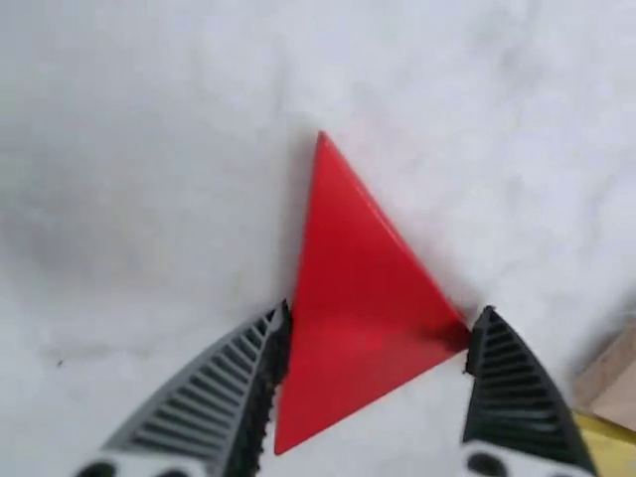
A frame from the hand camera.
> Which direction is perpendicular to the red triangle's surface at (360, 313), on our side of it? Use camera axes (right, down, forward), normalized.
x=-0.04, y=0.43, z=-0.90
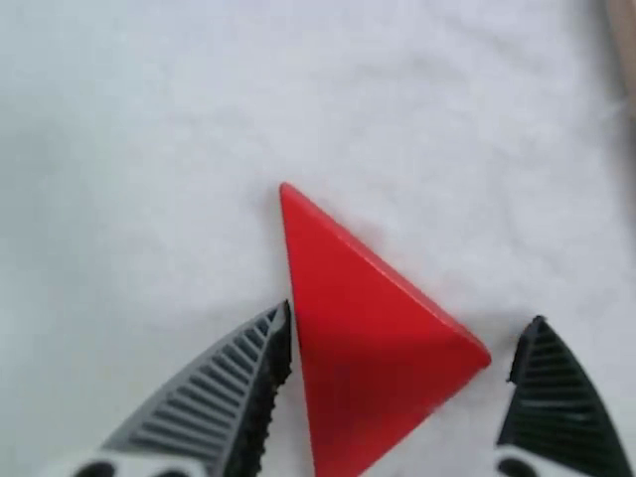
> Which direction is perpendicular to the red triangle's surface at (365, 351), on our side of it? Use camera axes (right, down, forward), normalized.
x=-0.16, y=0.28, z=-0.95
